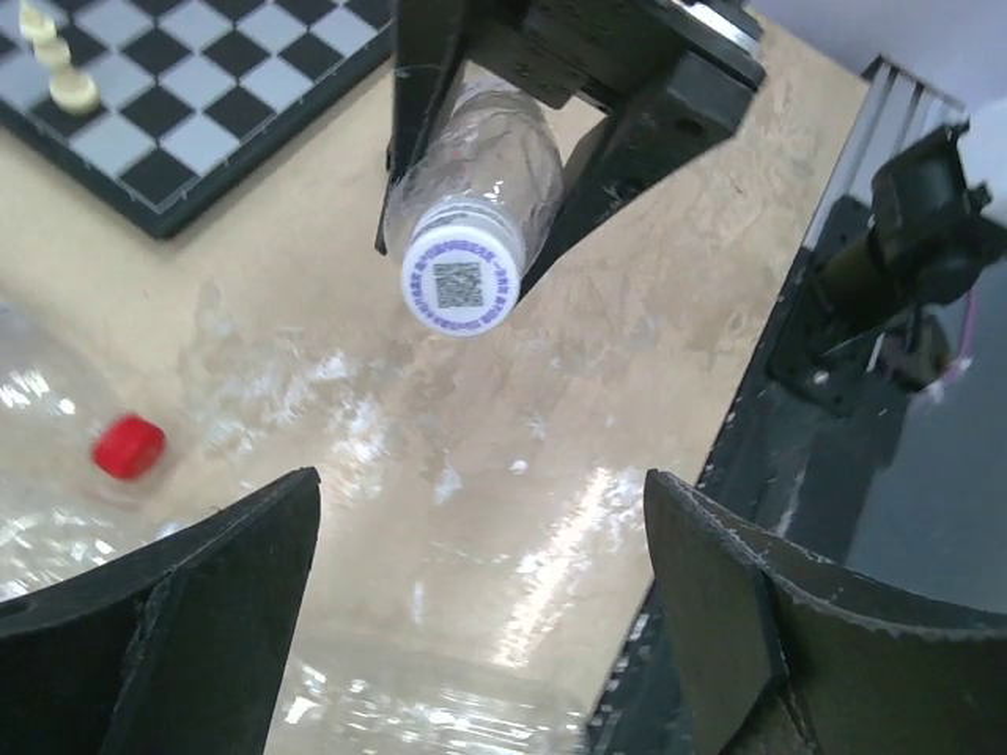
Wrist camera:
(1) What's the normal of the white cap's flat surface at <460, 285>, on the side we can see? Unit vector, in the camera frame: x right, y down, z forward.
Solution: [-0.10, 0.53, -0.84]
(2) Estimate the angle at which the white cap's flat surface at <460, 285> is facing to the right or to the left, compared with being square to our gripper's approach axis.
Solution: 5 degrees left
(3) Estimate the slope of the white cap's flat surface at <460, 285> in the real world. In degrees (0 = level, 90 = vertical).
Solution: 56 degrees
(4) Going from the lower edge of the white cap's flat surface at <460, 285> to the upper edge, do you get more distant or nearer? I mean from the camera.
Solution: Nearer
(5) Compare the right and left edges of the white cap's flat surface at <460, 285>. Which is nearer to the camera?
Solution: Right
